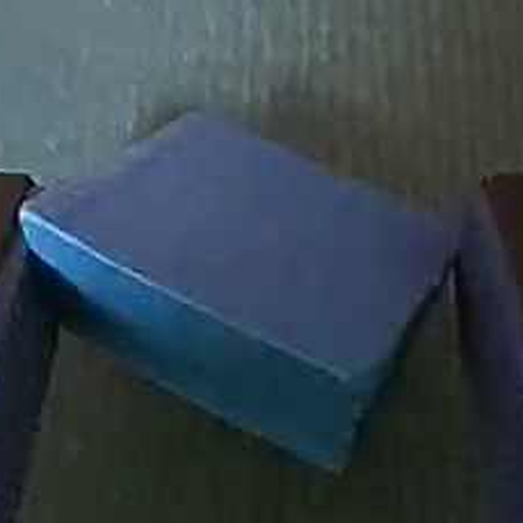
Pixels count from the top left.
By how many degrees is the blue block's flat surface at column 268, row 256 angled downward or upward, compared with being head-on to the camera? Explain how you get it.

Normal (right, down, forward): x=0.29, y=-0.66, z=-0.69
Result: 44 degrees up

